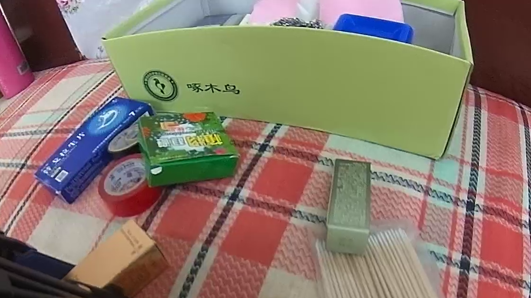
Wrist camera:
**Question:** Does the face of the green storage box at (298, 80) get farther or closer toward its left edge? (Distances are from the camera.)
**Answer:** farther

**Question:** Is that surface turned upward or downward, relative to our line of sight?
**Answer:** down

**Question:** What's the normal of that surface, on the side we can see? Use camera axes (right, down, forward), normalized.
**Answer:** (-0.37, 0.68, -0.64)

